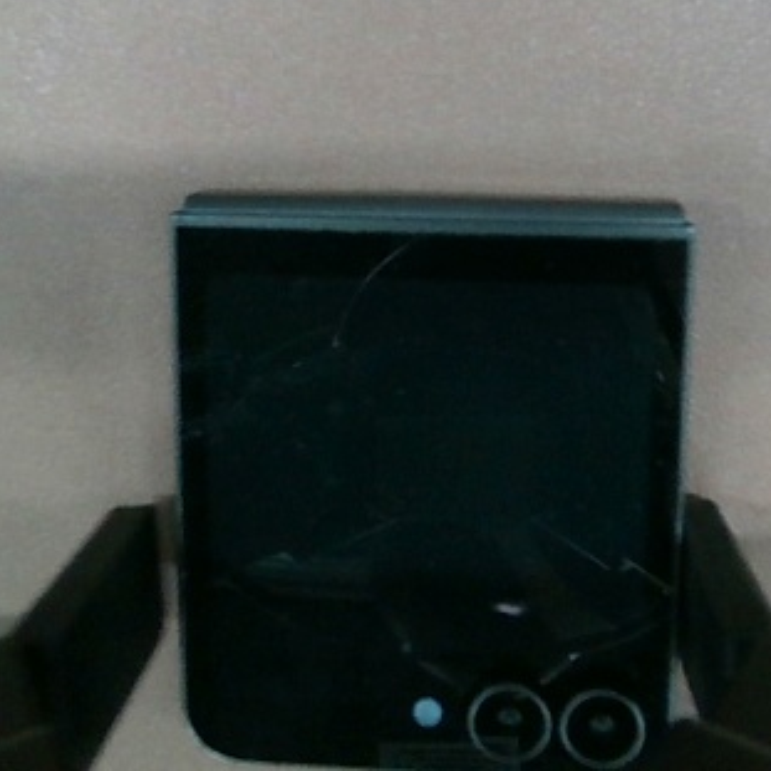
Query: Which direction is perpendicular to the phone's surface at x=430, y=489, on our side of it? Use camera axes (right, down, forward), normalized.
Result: x=-0.13, y=0.28, z=-0.95
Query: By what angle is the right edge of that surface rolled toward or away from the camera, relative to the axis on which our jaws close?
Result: toward by 3 degrees
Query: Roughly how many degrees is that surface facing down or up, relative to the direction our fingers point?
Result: up by 2 degrees
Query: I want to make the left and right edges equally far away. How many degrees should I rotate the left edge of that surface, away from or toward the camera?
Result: turn it toward the camera by 5 degrees
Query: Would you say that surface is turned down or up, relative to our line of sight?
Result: down
